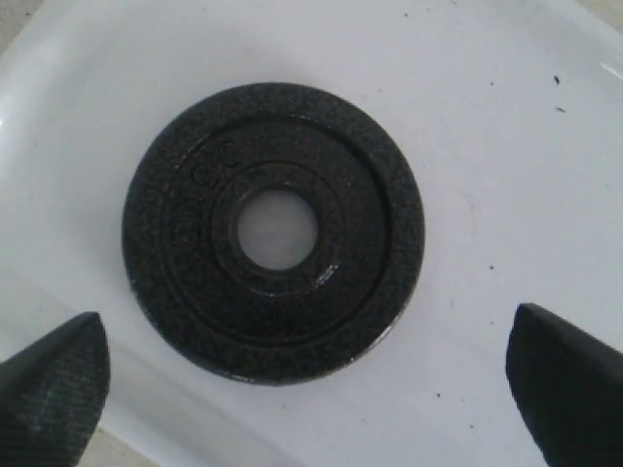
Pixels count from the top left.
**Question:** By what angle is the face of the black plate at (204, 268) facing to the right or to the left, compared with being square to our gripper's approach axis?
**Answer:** 3° right

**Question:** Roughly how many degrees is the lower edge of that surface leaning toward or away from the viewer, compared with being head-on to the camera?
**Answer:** 0°

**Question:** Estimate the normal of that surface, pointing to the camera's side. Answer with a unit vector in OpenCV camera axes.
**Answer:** [0.07, -0.07, -1.00]

